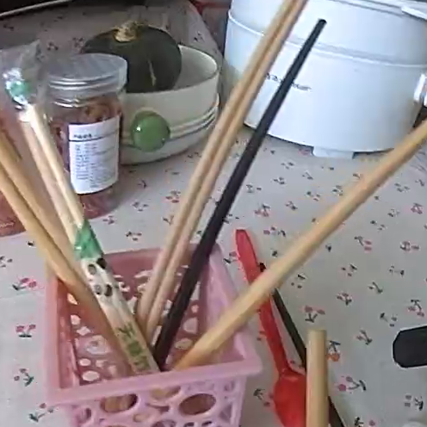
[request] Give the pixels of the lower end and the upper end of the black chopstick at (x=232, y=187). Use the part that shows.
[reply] (x=155, y=364) and (x=322, y=19)
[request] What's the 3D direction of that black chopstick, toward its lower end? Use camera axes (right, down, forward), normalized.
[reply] x=-0.40, y=0.91, z=-0.12
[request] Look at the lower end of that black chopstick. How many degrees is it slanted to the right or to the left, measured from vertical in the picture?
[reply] 26 degrees to the left
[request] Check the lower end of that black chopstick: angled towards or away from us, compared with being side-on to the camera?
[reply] towards us
